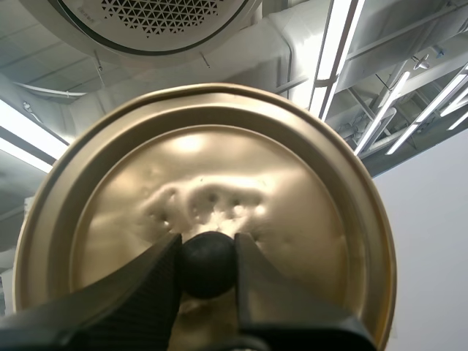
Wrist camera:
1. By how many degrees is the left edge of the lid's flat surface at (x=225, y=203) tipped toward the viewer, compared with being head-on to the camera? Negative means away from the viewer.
0
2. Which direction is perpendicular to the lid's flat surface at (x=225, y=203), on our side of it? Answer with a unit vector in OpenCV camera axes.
x=0.02, y=-0.19, z=-0.98
